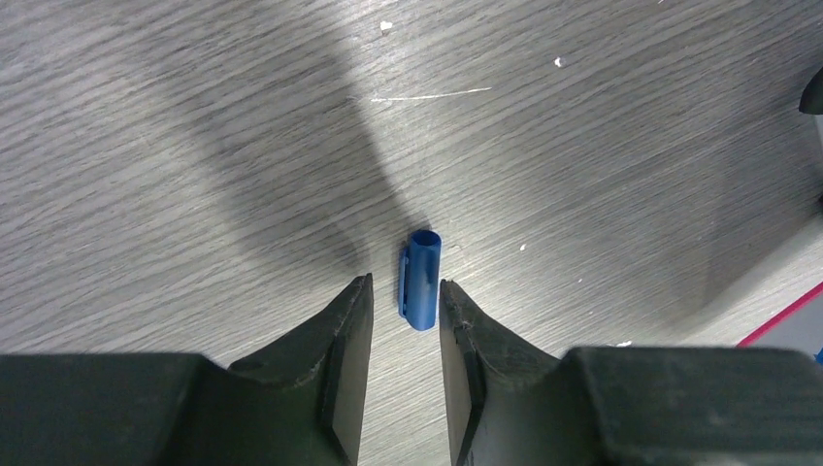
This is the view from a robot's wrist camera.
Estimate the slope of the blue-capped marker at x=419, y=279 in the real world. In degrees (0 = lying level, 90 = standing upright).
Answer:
5 degrees
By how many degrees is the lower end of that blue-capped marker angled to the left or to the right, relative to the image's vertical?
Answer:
0 degrees
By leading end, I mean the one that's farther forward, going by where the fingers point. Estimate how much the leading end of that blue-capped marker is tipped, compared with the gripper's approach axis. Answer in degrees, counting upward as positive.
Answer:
72
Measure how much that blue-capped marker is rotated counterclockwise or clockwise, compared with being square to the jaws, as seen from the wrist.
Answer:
0 degrees
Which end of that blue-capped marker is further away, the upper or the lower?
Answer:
the lower end
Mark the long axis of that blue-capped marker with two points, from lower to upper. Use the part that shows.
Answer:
x=418, y=330 and x=419, y=230
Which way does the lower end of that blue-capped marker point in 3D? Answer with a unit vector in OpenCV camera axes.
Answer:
(0.00, 0.85, 0.52)
